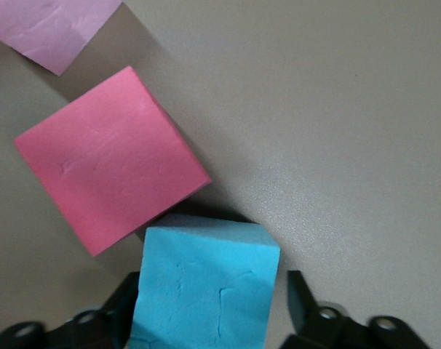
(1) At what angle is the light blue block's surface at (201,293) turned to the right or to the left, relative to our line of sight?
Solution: 3 degrees left
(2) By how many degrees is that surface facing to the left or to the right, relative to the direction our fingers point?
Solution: 3 degrees right
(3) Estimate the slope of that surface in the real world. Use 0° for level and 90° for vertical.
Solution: 1 degree
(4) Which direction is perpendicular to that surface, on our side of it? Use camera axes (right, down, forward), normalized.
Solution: x=0.00, y=-0.04, z=-1.00
